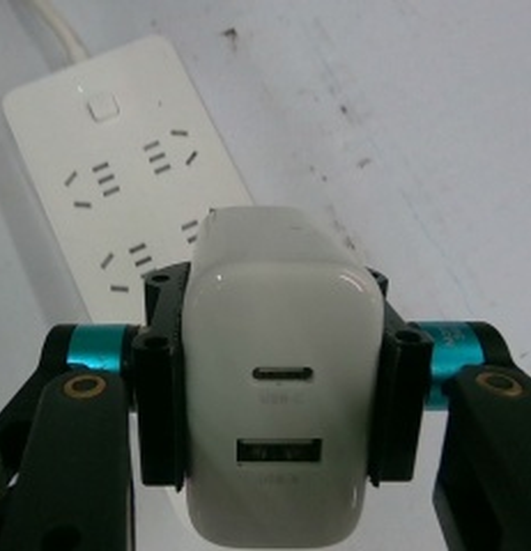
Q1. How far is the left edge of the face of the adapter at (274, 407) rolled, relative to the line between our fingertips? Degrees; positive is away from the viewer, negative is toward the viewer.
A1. 1

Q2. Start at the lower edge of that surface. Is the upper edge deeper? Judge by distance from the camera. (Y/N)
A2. N

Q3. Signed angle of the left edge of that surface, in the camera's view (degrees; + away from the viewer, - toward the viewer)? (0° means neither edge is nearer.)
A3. -7

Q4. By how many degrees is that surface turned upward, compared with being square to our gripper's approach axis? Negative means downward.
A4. 3

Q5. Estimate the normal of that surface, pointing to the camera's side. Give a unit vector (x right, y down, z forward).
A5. [0.10, 0.26, -0.96]

